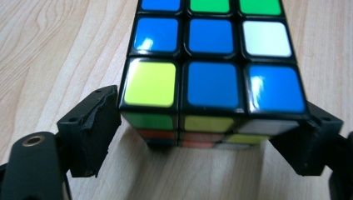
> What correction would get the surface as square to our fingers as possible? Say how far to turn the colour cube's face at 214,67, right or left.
turn it right by 2 deg
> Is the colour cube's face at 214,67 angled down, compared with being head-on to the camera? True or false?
false
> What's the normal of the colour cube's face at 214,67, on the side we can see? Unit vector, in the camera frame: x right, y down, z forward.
x=-0.03, y=-0.38, z=-0.93
